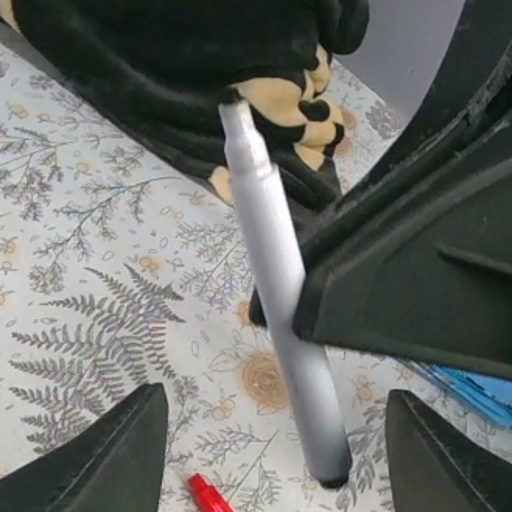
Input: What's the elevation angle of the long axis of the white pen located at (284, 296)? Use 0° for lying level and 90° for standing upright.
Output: 42 degrees
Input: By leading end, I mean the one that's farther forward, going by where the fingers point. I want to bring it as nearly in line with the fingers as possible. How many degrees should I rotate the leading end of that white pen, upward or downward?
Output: Turn it 66 degrees downward
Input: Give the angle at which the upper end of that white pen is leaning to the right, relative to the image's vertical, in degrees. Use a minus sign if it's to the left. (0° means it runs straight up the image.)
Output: -15
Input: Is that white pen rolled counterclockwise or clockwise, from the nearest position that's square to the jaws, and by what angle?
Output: 15 degrees counterclockwise
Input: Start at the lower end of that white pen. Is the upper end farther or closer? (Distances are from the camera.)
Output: Closer
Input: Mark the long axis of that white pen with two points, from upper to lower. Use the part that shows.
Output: (230, 102) and (336, 488)
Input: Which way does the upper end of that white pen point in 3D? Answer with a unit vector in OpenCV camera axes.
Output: x=-0.26, y=-0.91, z=-0.34
